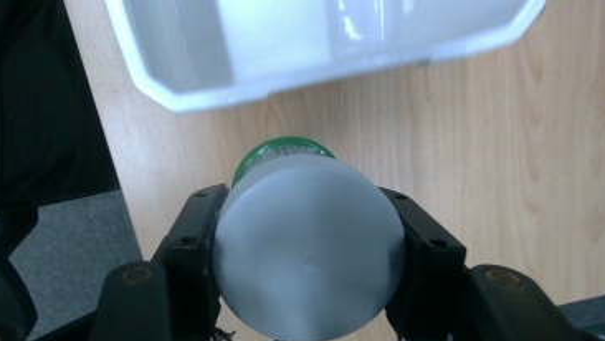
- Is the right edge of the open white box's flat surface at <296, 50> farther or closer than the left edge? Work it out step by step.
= Normal (right, down, forward): [0.22, 0.21, -0.95]
Result: farther
